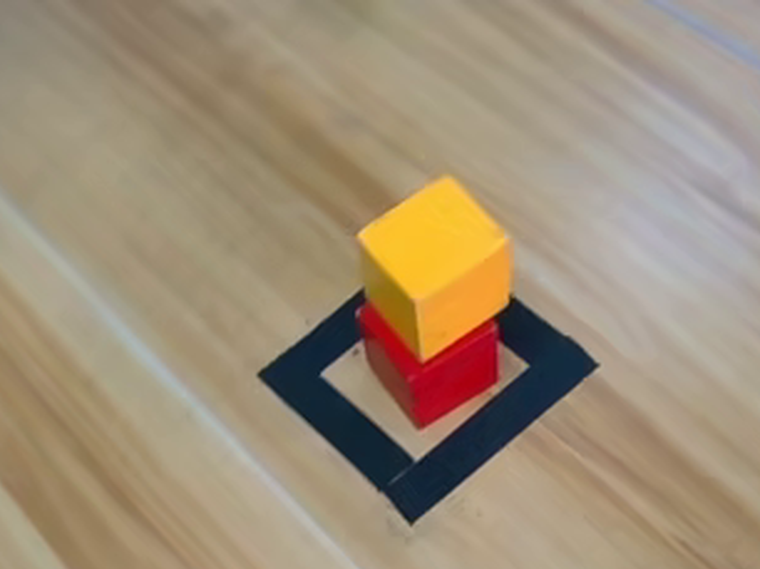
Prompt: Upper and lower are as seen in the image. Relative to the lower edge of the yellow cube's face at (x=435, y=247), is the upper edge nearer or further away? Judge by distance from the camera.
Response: further away

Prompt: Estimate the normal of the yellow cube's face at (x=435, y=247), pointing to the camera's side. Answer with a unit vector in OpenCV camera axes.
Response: x=-0.11, y=-0.60, z=-0.80

